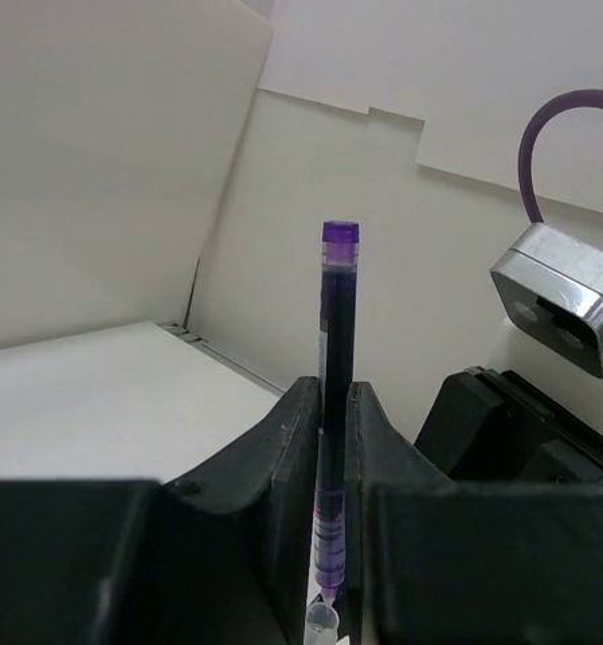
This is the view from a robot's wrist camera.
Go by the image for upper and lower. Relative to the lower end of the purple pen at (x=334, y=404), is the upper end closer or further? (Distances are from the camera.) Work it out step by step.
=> Ends: upper (x=343, y=222); lower (x=324, y=602)
Axis, lower to upper (right, down, forward): (0.03, -0.96, -0.29)
Result: Closer.
